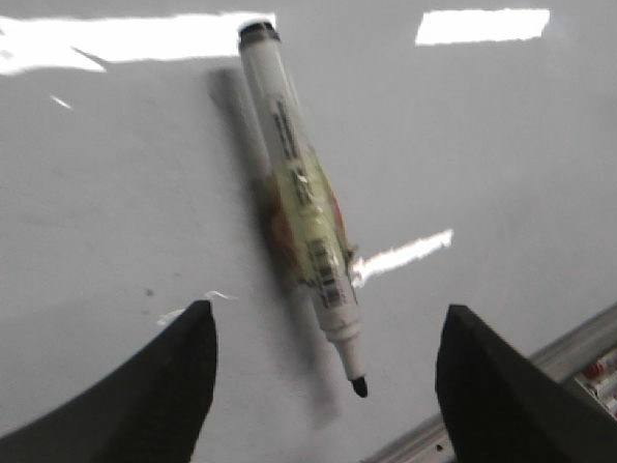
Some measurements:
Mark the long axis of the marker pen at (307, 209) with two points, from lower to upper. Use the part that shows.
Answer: (364, 396) and (250, 24)
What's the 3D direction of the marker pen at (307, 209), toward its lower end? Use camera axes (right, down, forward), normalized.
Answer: [0.30, 0.95, 0.04]
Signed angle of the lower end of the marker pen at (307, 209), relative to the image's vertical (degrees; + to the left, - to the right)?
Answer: -17
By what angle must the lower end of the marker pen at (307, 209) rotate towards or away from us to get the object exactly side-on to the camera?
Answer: 0°
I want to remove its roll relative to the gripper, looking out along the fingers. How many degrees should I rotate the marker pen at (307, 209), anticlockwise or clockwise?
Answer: turn it 21° clockwise
